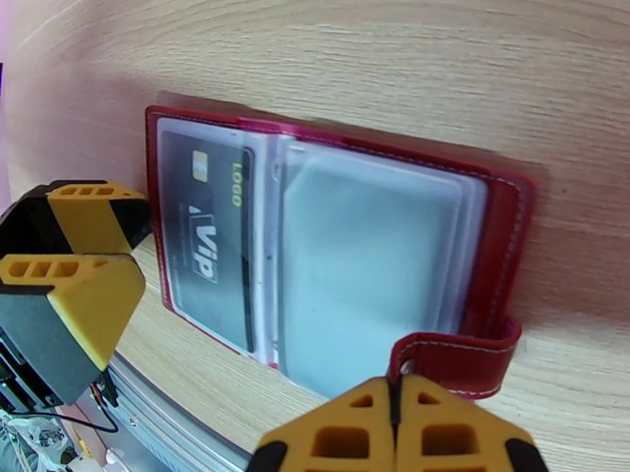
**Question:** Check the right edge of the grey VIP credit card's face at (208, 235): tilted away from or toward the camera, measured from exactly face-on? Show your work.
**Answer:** Normal (right, down, forward): (-0.55, 0.30, -0.78)
Result: toward the camera

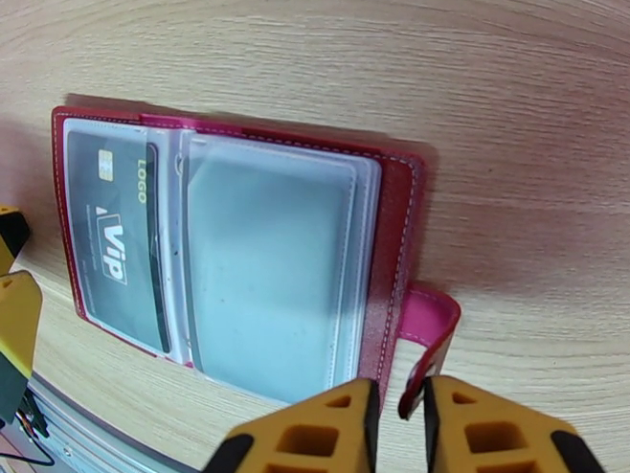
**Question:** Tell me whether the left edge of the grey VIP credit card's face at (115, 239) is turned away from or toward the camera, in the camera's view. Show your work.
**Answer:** Normal (right, down, forward): (-0.28, 0.34, -0.90)
Result: away from the camera

